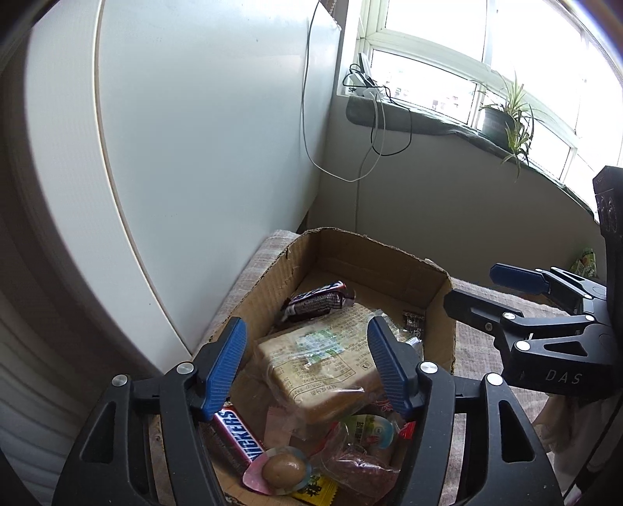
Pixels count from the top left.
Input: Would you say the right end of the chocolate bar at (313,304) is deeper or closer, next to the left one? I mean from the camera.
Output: closer
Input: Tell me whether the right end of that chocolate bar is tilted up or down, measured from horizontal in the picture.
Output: up
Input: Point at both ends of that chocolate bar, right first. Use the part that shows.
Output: (352,289) and (274,318)
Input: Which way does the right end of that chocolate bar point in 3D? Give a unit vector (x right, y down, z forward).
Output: [0.86, -0.40, -0.31]
